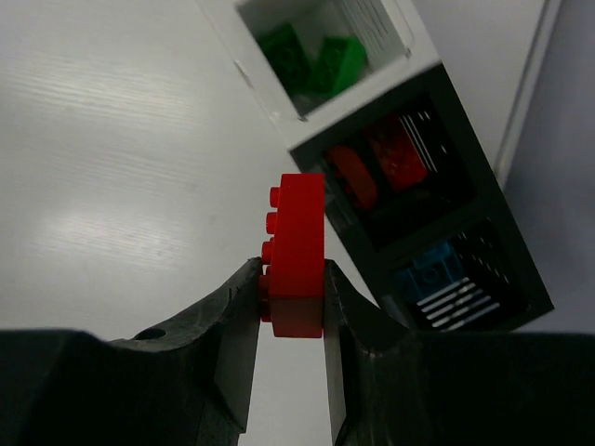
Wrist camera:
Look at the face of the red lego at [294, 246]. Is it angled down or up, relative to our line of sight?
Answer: up
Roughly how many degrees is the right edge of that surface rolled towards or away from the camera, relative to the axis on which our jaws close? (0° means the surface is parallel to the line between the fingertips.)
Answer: 1 degree away from the camera
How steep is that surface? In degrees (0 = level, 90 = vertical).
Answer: 50 degrees
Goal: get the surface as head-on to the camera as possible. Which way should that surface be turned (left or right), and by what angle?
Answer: turn it 1 degree right
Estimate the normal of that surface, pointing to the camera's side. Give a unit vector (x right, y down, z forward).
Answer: (-0.01, -0.60, -0.80)
